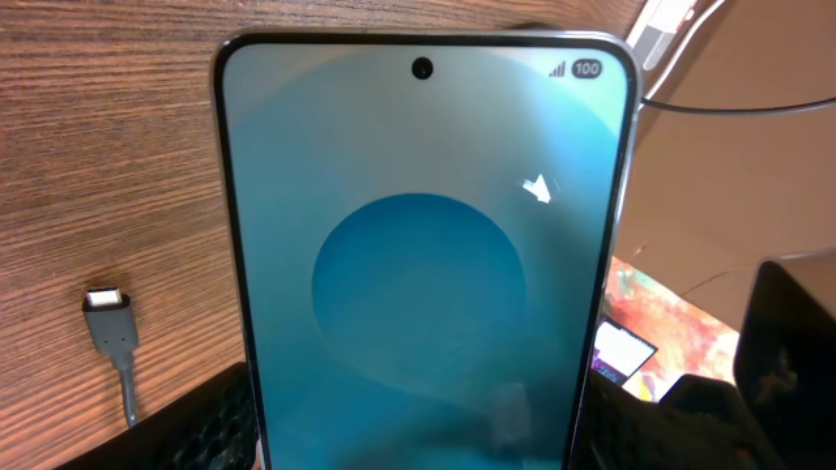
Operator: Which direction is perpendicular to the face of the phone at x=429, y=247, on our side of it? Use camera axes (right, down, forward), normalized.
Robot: [0.00, 0.35, -0.94]
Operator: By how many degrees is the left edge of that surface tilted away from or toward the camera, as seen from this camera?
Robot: 1° toward the camera.
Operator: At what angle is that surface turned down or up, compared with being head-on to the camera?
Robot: 22° down.
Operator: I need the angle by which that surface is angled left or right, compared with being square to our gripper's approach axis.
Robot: 0°.
